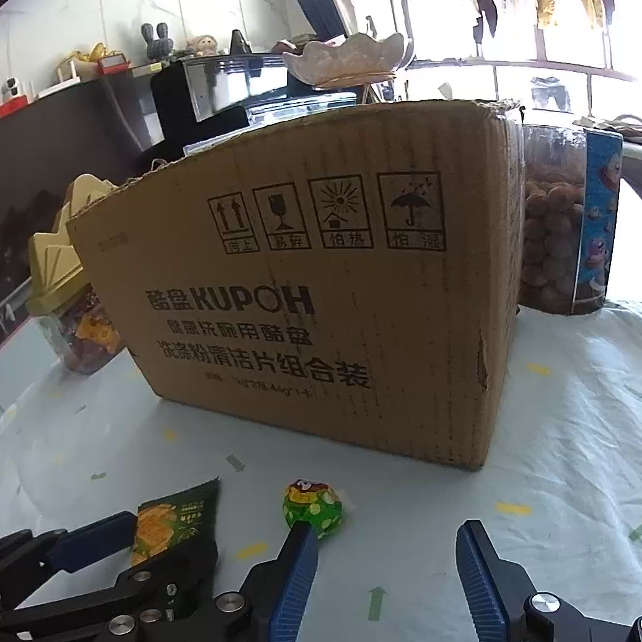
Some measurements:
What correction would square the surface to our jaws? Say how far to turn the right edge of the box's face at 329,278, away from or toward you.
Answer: turn it 21 degrees away from me
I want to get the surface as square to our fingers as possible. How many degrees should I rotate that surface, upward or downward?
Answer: turn it 38 degrees up
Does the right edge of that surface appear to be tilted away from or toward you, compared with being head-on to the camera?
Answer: toward
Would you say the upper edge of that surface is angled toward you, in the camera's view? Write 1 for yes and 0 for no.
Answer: 1
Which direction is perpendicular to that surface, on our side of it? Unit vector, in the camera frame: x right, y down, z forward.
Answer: x=-0.46, y=0.57, z=-0.68
